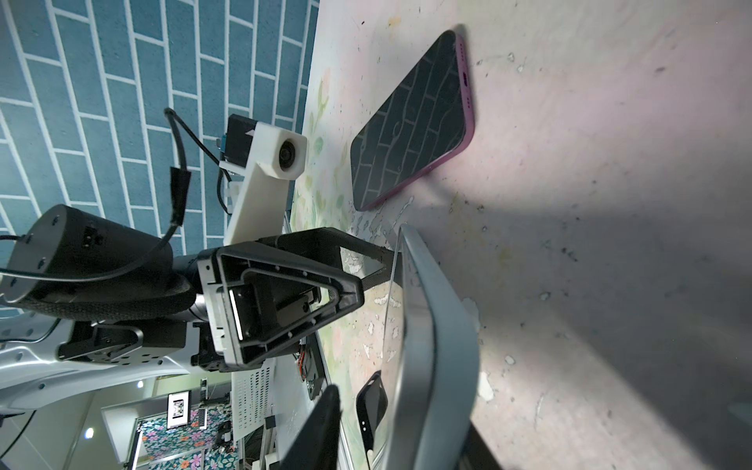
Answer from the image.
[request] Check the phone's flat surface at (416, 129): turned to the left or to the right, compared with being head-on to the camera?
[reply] Left.
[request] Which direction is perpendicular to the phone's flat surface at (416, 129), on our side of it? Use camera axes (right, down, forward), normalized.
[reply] (-0.86, -0.01, -0.50)
